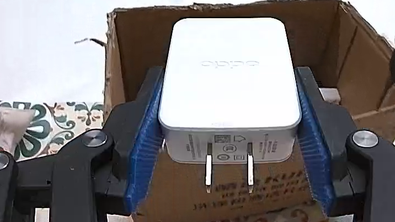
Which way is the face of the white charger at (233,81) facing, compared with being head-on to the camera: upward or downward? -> up
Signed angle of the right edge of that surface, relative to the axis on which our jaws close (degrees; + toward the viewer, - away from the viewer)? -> 0
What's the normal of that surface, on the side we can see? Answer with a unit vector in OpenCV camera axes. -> [-0.05, -0.52, -0.85]
